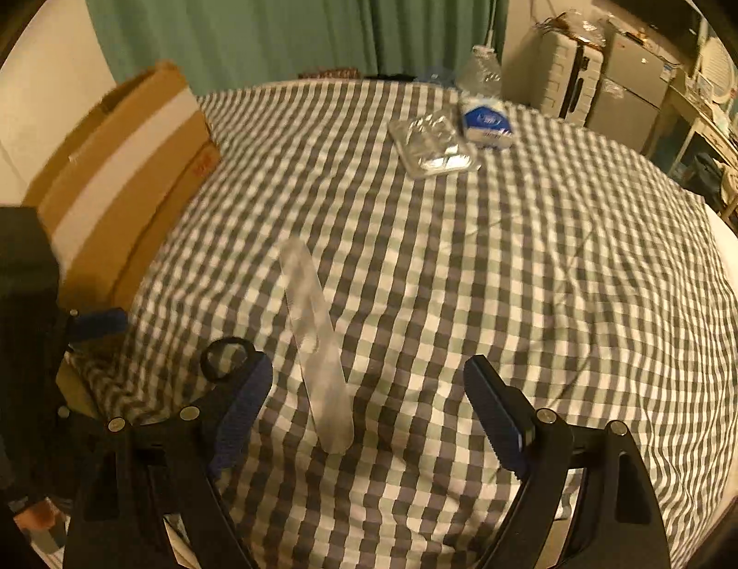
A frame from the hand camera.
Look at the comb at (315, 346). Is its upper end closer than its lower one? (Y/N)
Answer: N
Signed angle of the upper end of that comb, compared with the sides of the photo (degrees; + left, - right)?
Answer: 14
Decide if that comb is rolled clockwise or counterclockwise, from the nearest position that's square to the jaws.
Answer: Counterclockwise
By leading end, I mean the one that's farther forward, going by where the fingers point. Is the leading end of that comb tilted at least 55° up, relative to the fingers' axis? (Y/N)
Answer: N
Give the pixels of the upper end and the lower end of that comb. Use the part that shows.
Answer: (292, 237) and (345, 453)
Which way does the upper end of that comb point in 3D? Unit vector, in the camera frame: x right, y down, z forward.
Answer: x=-0.29, y=-0.84, z=0.46
